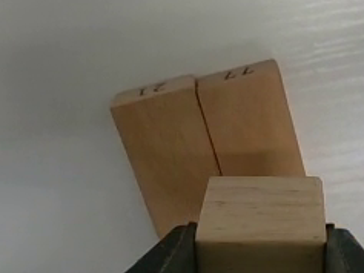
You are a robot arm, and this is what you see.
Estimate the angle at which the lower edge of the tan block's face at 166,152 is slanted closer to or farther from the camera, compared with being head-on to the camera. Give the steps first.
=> Normal (right, down, forward): (-0.10, 0.31, -0.95)
Result: farther from the camera by 20°
